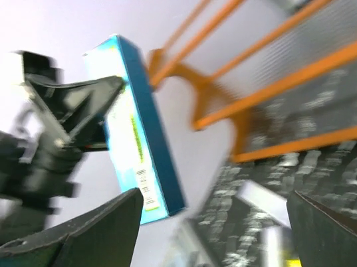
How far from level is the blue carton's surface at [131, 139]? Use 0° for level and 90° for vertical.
40°
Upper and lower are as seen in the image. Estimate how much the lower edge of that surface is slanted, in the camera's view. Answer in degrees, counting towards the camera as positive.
2
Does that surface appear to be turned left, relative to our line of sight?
yes
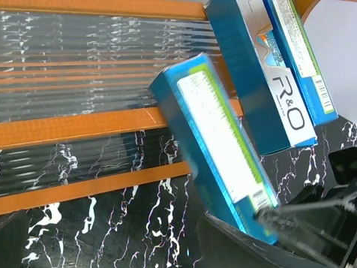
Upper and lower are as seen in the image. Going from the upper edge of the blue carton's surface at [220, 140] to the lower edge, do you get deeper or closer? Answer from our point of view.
closer
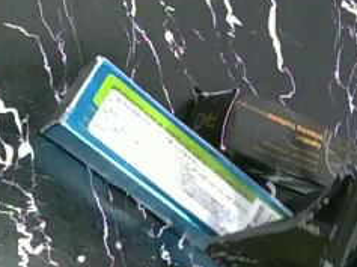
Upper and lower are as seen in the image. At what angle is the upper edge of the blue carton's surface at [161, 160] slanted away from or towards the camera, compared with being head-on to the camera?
away by 9°
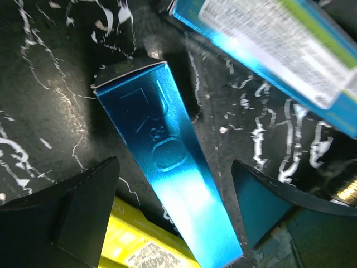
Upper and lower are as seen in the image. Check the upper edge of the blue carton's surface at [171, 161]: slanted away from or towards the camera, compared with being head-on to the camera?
towards
